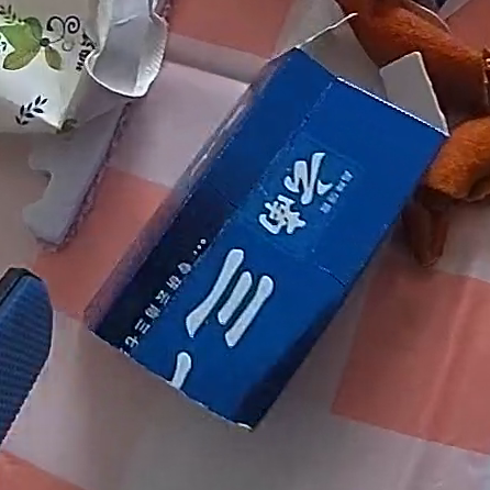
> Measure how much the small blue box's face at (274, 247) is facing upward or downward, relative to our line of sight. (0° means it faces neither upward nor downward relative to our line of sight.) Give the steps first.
Normal (right, down, forward): (-0.22, -0.20, -0.96)
Result: 11 degrees up.
